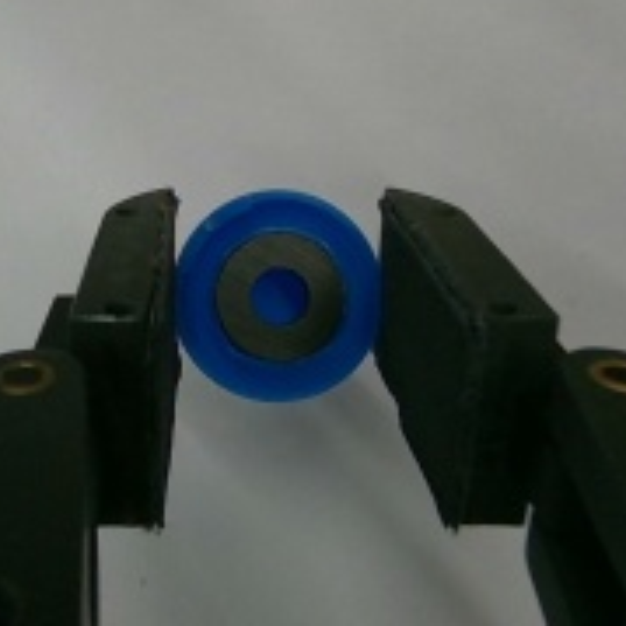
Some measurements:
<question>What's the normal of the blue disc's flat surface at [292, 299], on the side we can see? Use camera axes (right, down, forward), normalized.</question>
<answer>(0.08, -0.02, -1.00)</answer>
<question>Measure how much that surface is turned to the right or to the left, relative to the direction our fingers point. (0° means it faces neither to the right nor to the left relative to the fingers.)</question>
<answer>3 deg left</answer>
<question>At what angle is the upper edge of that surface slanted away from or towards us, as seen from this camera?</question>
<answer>2 deg away</answer>
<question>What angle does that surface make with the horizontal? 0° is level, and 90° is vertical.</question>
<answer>14 deg</answer>
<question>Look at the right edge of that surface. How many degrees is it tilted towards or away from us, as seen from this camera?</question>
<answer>3 deg away</answer>
